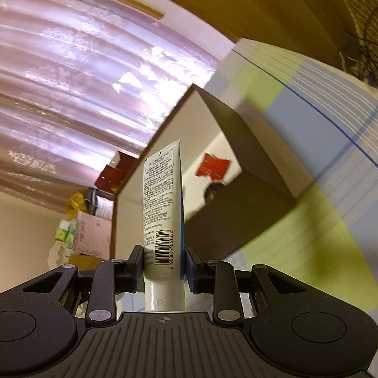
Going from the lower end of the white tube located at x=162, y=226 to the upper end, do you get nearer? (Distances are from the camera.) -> no
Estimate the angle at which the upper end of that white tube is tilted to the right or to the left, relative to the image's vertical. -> 0 deg
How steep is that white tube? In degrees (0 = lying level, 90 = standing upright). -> 9 deg
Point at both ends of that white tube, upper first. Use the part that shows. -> x=163, y=140 and x=162, y=311
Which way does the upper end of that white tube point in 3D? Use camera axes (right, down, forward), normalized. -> x=-0.03, y=-0.95, z=0.31
